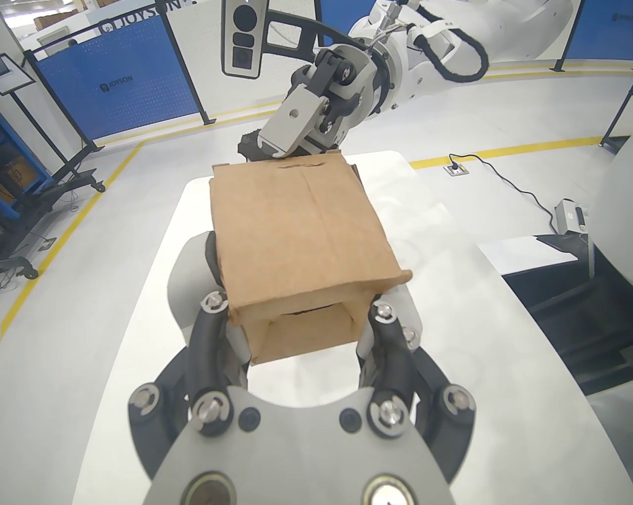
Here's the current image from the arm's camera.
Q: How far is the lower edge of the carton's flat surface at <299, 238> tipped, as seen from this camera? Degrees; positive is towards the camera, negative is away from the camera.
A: 35
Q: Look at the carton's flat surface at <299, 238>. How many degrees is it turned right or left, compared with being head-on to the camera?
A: Right by 3°.
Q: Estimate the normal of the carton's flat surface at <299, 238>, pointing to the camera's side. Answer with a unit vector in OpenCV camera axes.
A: [0.10, -0.53, -0.84]
